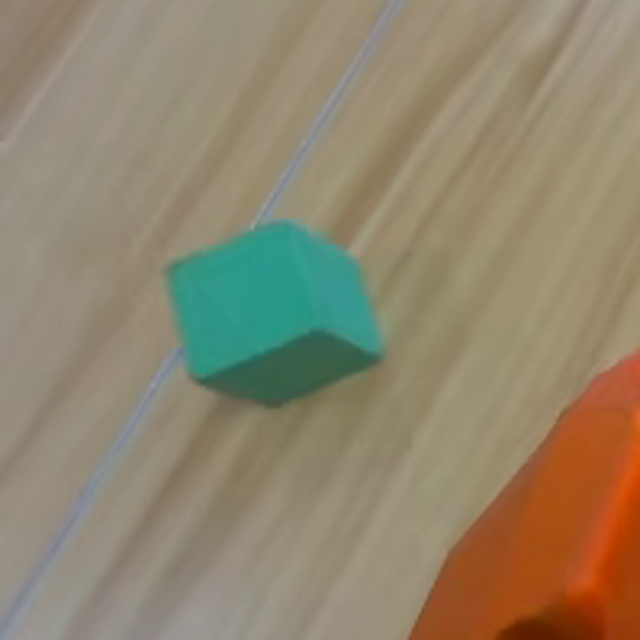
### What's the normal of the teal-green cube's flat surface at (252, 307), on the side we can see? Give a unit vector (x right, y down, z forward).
x=-0.47, y=-0.26, z=-0.84

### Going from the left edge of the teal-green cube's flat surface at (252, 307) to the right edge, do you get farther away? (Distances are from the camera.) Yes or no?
no

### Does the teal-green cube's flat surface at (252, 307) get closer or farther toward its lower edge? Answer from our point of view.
closer

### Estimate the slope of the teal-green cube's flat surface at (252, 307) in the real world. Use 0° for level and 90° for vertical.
2 degrees

